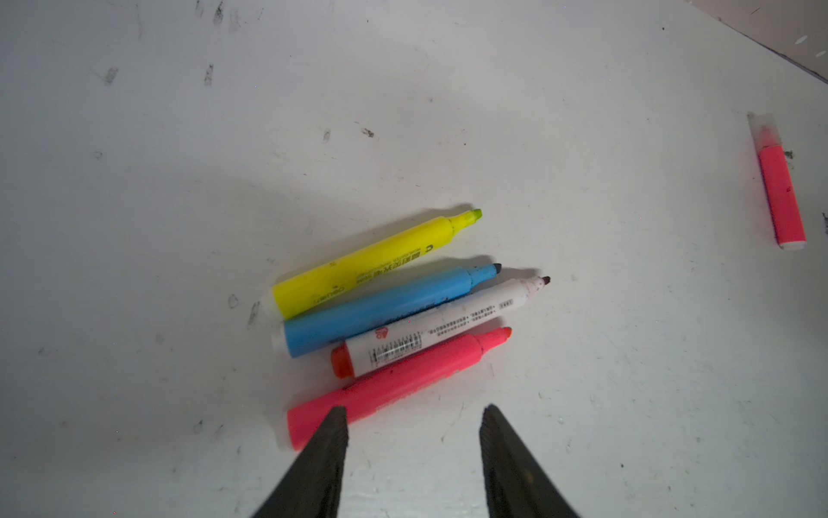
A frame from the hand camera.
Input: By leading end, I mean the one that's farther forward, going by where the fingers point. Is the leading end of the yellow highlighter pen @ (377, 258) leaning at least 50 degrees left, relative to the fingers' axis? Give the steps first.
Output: Ends: right (481, 212); left (263, 310)
Axis, left to right (right, down, forward): (0.85, -0.38, 0.36)
Fingers: (-0.02, -0.47, 0.88)
Result: No
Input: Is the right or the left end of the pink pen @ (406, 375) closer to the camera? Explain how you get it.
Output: Ends: right (511, 330); left (287, 425)
Axis, left to right (right, down, forward): (0.91, -0.24, 0.34)
Result: Left
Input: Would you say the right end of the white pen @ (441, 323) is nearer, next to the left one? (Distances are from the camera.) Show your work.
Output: Ends: right (549, 278); left (333, 368)
Axis, left to right (right, down, forward): (0.90, -0.26, 0.35)
Result: No
